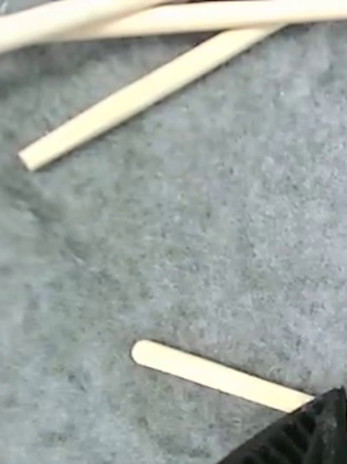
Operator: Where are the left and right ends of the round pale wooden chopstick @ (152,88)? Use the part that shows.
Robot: (23,163) and (275,18)
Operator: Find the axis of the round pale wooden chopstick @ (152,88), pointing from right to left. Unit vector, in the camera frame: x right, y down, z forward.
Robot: [-0.79, 0.58, -0.16]
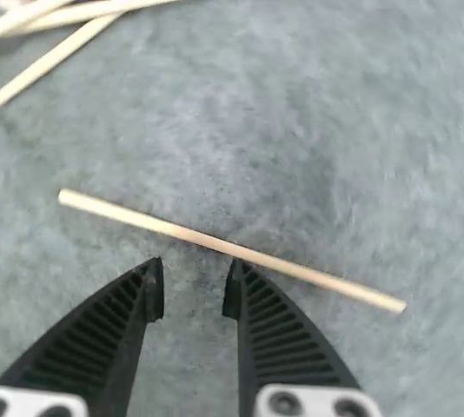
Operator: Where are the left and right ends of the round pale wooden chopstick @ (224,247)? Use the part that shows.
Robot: (59,194) and (406,307)
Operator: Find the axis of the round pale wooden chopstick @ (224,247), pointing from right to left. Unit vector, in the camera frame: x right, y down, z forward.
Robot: [-0.88, -0.32, -0.34]
